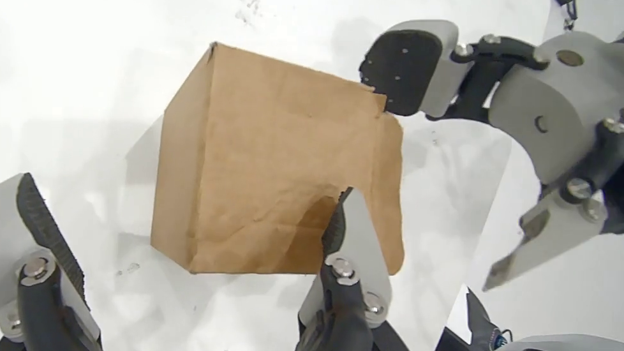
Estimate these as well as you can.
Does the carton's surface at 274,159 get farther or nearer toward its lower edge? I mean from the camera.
Nearer.
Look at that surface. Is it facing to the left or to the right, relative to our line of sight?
To the right.
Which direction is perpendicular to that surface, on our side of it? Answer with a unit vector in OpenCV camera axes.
[0.61, -0.10, -0.79]
